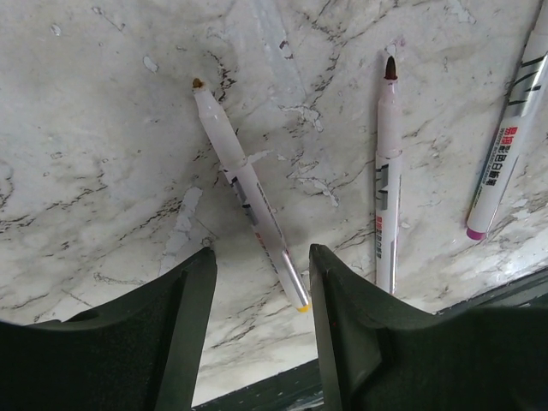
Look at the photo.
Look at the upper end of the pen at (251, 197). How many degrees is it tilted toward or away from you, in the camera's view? Toward me by 41°
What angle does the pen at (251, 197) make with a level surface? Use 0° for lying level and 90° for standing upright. 3°
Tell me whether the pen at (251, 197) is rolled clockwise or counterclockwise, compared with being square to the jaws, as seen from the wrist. Counterclockwise
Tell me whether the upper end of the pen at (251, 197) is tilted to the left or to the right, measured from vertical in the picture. To the left
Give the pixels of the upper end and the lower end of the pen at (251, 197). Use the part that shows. (195, 78) and (305, 311)
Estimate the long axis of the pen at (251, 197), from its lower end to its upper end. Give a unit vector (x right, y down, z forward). [-0.31, -0.73, -0.61]
